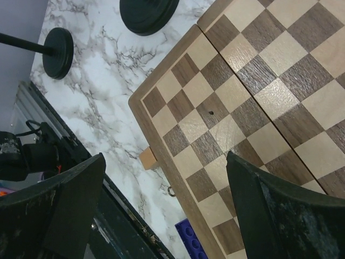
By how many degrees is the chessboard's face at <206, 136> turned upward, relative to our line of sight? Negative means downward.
-3
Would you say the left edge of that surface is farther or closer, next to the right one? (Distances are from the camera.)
farther
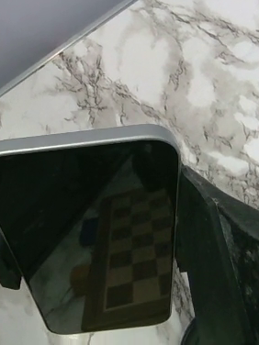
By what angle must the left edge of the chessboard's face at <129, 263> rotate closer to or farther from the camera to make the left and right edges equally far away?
turn it farther from the camera by 7 degrees
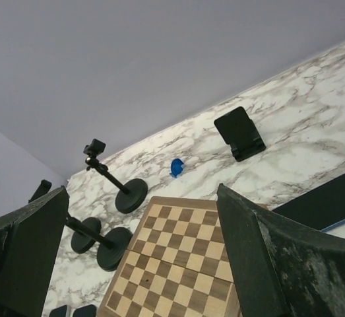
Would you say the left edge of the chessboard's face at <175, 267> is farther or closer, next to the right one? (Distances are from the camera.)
farther
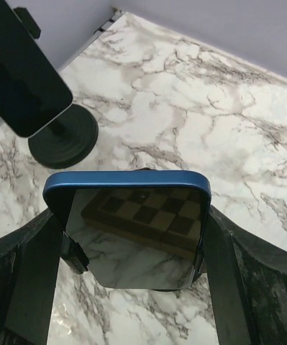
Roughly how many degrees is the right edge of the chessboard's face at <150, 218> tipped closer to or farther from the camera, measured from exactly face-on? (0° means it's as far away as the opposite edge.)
closer by 3 degrees
